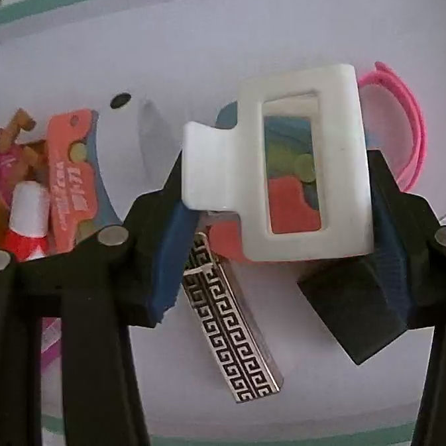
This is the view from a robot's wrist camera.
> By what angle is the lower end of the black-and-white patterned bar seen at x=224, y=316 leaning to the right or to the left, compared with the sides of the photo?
to the right by 24°
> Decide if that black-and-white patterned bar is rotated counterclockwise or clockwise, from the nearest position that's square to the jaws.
counterclockwise
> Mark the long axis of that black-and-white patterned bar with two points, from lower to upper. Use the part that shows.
x=264, y=398 and x=189, y=230
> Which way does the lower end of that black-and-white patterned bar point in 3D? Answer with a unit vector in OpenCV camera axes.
x=0.35, y=0.94, z=-0.04
